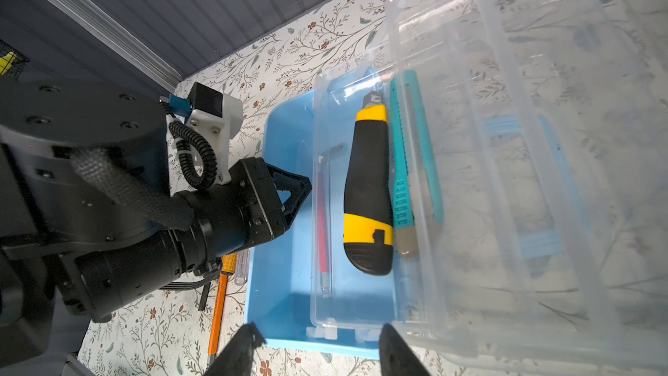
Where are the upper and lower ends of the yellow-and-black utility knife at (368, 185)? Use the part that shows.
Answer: (370, 91) and (366, 275)
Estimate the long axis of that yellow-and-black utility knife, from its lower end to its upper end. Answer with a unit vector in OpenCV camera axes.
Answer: x=0.07, y=-0.90, z=0.43
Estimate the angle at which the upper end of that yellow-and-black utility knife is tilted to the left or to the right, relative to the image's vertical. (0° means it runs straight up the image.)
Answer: 1° to the right.
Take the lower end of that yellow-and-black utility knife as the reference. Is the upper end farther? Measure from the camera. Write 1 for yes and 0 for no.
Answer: 1
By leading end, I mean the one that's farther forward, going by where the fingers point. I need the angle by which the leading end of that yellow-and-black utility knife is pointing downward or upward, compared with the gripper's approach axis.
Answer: 41° upward.
